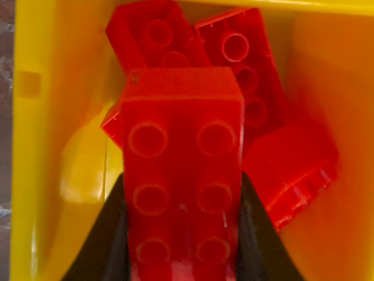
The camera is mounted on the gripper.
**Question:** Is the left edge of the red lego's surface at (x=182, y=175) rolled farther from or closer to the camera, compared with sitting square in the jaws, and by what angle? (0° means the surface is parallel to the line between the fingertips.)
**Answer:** 1° closer

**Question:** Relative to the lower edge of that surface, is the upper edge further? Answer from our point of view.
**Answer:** nope

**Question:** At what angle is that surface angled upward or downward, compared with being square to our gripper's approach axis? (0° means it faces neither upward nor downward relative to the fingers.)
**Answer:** 16° up

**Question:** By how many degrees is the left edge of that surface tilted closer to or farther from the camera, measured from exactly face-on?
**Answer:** 2° closer

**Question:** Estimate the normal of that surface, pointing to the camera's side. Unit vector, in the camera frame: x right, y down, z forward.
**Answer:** (0.04, 0.51, -0.86)

